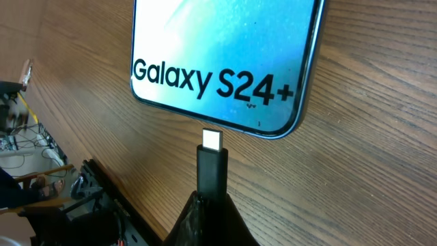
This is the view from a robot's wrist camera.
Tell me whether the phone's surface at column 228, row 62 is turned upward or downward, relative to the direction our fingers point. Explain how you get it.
Normal (right, down, forward): [-0.55, 0.11, -0.83]
Fingers: [0.00, -0.42, 0.91]
Result: Up.
